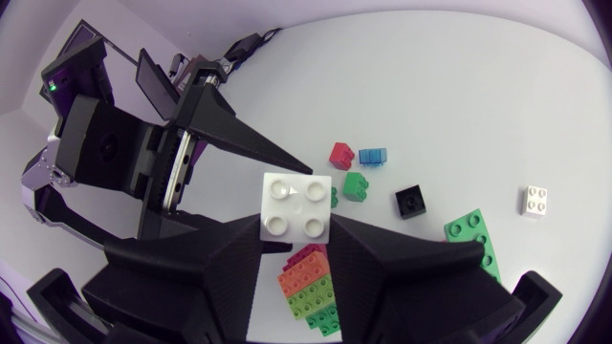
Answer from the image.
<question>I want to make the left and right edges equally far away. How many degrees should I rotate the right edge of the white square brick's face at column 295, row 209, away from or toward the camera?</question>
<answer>turn it toward the camera by 4°</answer>
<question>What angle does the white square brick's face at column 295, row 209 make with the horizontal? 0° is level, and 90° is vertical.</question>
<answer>47°</answer>
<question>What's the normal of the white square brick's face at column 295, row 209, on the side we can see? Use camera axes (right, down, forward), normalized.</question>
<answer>[0.12, -0.09, -0.99]</answer>
